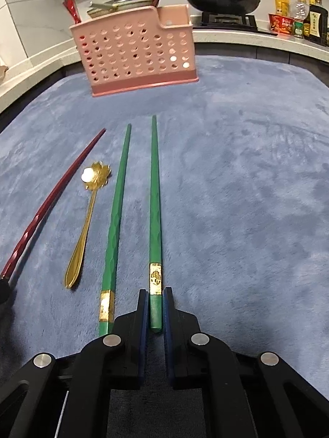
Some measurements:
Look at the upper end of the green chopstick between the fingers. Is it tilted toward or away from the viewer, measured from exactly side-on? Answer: away
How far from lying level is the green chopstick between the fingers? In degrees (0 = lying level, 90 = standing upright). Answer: 3 deg
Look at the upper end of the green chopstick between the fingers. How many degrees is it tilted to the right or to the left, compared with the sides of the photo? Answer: 1 deg left
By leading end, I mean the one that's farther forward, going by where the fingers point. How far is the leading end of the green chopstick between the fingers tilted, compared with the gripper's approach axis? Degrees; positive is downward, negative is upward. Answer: -42
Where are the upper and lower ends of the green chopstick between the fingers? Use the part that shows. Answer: 154,115 and 156,332
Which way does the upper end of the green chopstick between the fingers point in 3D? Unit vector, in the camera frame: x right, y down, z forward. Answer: [-0.03, -0.78, 0.63]
